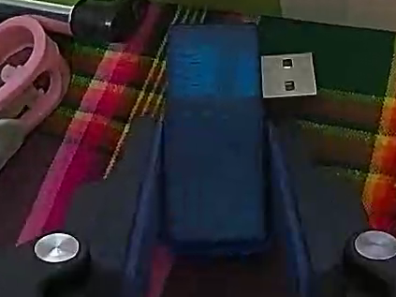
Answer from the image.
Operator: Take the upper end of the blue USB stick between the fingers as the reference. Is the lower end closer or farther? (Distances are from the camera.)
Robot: closer
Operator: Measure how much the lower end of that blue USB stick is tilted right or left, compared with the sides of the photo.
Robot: right by 2°
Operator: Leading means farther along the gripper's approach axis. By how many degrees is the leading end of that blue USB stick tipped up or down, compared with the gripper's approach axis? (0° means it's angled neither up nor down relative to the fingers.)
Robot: up by 40°
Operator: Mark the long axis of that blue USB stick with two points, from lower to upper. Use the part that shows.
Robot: (217, 257) and (208, 22)
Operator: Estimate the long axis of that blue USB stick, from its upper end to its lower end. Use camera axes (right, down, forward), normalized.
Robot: [0.02, 0.94, -0.34]
